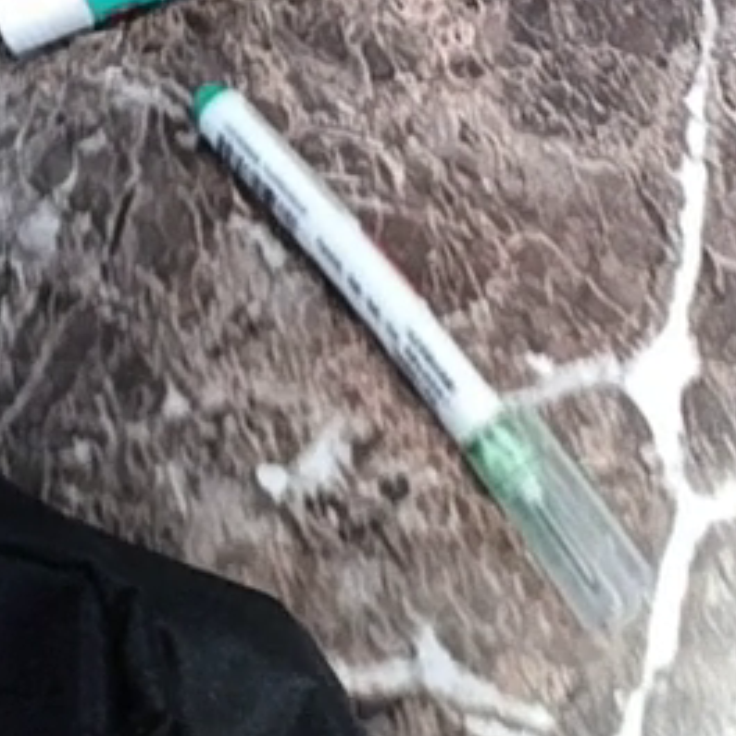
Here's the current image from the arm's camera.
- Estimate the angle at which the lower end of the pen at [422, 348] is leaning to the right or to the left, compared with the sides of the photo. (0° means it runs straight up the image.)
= to the right by 39°
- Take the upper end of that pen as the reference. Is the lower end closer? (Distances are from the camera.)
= yes
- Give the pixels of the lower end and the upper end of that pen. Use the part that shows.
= [630, 619] and [198, 90]
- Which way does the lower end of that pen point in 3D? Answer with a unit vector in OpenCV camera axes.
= [0.61, 0.76, -0.21]
